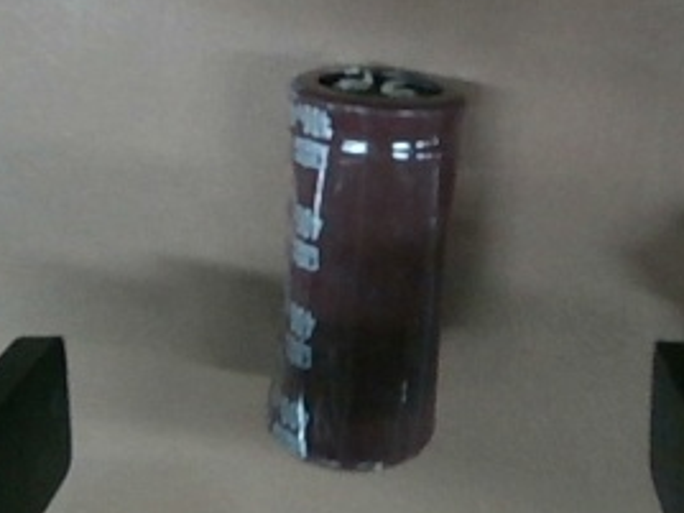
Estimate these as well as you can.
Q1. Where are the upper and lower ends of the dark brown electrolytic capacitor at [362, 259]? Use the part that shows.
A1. [371, 66] and [352, 468]

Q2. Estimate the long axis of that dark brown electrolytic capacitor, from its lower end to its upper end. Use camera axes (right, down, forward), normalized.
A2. x=0.03, y=-0.93, z=-0.37

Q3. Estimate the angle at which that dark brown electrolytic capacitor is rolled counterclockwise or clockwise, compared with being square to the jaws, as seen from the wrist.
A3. Clockwise by 4 degrees

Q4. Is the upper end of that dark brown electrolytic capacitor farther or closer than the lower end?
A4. Closer

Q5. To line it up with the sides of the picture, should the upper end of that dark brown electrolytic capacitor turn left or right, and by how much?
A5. Turn it left by 3 degrees

